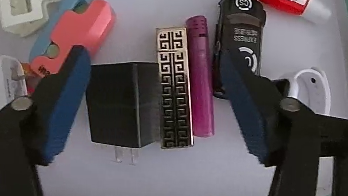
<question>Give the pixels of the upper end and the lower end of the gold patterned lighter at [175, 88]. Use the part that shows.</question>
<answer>[171, 27] and [177, 148]</answer>
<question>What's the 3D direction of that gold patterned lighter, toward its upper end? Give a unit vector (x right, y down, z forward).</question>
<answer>(-0.05, -1.00, -0.03)</answer>
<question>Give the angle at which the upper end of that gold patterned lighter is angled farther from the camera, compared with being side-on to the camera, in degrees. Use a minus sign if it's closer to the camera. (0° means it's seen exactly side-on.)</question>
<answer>0</answer>
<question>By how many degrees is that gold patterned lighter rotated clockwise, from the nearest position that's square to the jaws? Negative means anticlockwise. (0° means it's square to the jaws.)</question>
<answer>-3</answer>
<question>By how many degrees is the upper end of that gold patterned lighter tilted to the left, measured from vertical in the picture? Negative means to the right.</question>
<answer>3</answer>
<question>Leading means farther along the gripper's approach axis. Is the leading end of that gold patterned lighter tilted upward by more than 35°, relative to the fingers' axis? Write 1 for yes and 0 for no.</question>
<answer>1</answer>
